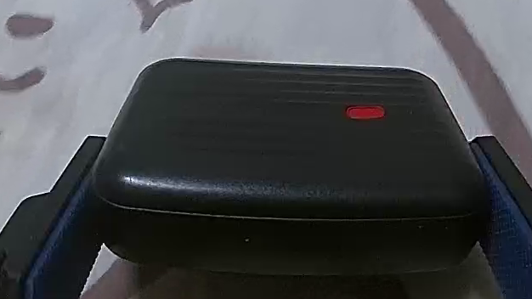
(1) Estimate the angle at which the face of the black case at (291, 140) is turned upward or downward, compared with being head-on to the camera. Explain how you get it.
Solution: Normal (right, down, forward): [-0.01, -0.72, -0.69]
Result: 47° upward
